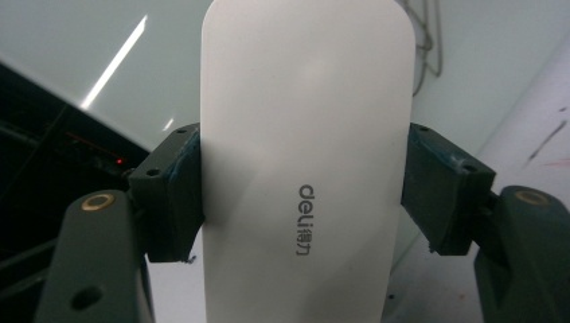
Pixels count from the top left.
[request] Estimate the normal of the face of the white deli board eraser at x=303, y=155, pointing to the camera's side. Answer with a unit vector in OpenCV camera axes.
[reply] (0.07, 0.10, -0.99)
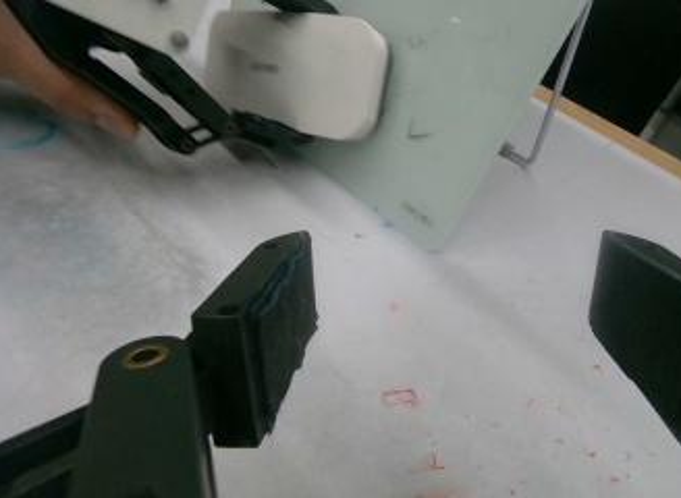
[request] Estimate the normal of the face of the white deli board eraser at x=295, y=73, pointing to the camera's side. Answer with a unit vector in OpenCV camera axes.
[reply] (-0.60, 0.11, -0.80)
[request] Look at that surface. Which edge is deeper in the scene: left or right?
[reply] left
